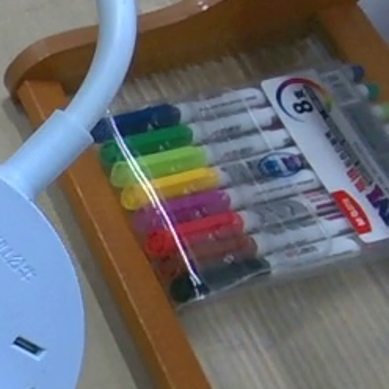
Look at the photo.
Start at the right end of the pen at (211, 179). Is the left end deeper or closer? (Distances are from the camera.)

Closer.

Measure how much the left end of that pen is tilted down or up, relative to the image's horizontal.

Down by 12°.

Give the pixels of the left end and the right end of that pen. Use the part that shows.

(120, 197) and (316, 157)

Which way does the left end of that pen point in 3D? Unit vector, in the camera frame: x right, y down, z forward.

(-0.78, 0.14, -0.60)

